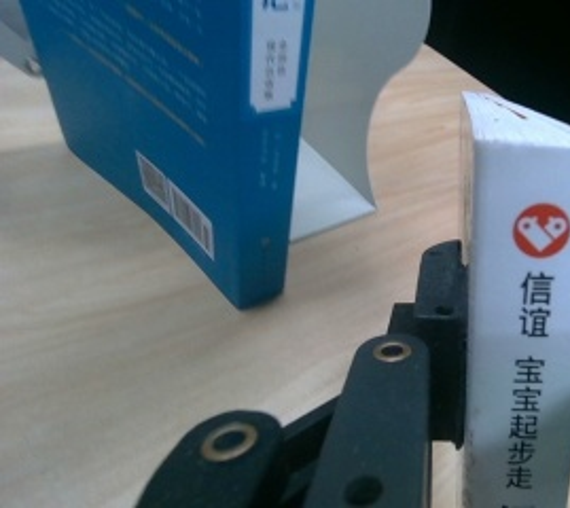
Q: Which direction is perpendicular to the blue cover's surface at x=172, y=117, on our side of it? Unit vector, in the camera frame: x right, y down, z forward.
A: [-0.77, 0.44, -0.47]
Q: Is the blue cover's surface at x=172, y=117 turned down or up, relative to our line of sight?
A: Down
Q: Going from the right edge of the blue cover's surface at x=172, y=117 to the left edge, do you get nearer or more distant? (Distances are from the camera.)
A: More distant
